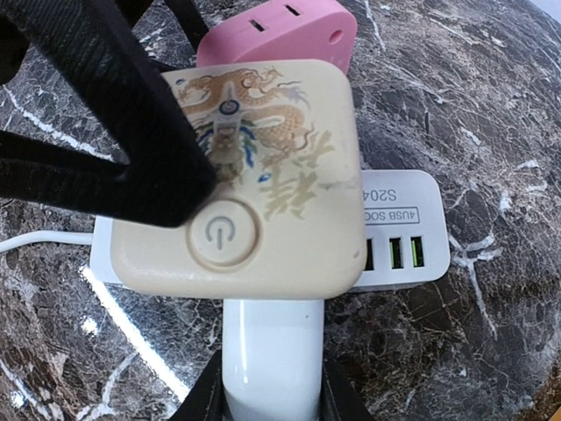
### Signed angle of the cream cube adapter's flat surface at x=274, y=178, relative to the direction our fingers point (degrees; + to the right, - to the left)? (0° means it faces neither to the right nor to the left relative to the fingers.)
-6

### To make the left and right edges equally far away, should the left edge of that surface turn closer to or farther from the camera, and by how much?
turn it 5 degrees closer to the camera

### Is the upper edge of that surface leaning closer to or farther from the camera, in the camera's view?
farther from the camera

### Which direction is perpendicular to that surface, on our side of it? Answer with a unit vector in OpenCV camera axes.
x=-0.06, y=-0.23, z=-0.97

